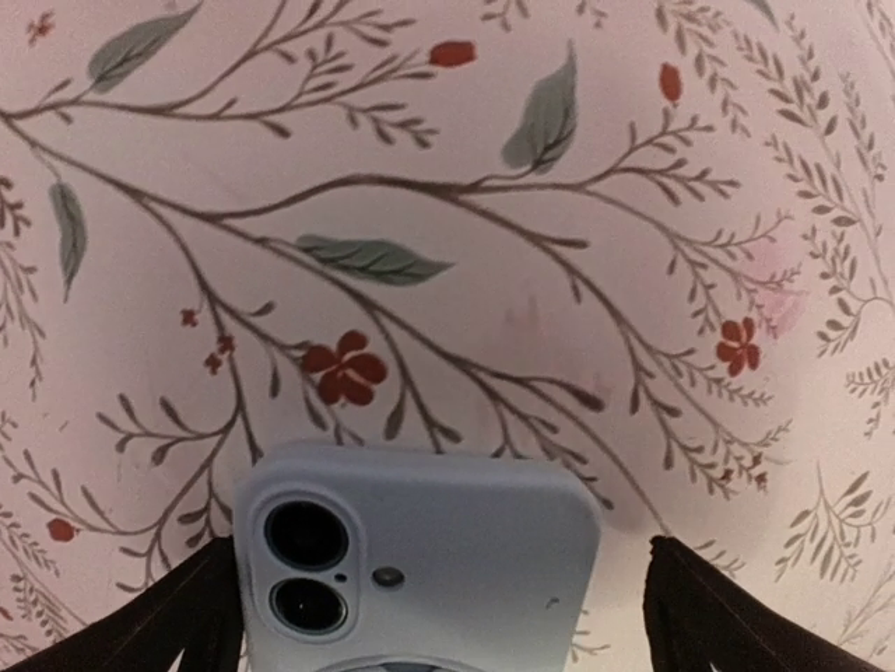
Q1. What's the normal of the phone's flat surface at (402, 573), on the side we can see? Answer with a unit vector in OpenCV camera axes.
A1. [0.10, 0.05, -0.99]

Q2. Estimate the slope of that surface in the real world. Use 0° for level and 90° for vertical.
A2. 4 deg.

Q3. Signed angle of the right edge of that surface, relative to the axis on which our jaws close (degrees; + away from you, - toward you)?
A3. 6

